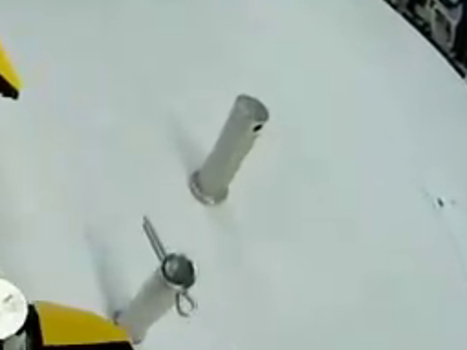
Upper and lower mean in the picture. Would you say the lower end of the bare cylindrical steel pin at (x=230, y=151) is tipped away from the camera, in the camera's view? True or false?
True
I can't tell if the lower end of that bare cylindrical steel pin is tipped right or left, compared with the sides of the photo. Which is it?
Left
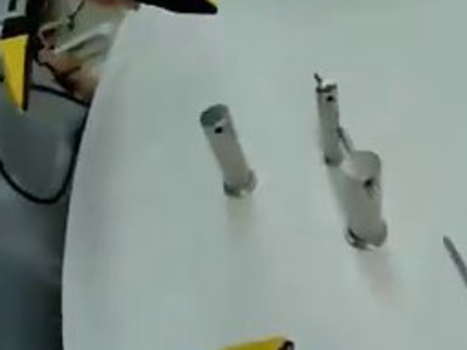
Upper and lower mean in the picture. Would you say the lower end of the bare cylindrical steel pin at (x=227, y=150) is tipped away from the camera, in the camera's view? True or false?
True
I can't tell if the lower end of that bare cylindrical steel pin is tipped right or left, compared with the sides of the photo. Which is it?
Right
